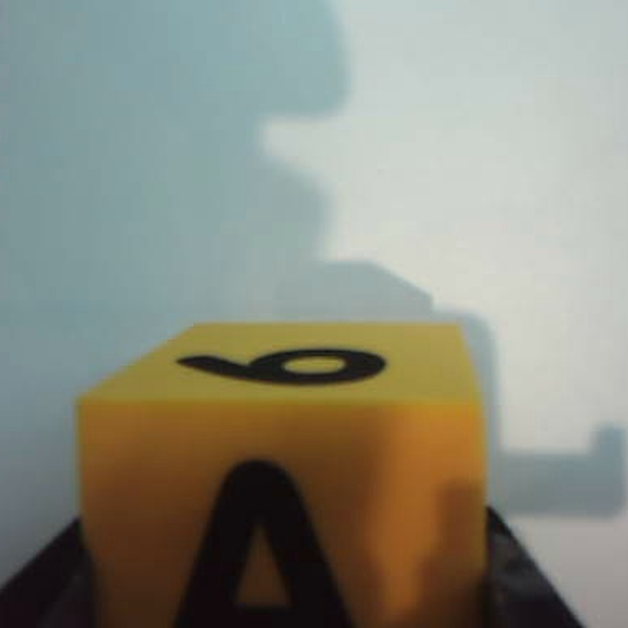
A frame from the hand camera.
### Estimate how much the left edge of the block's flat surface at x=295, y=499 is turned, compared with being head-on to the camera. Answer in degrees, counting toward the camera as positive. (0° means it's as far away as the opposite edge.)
-4

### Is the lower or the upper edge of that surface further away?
The lower edge

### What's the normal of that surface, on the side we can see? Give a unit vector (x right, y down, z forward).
(-0.04, 0.22, -0.97)

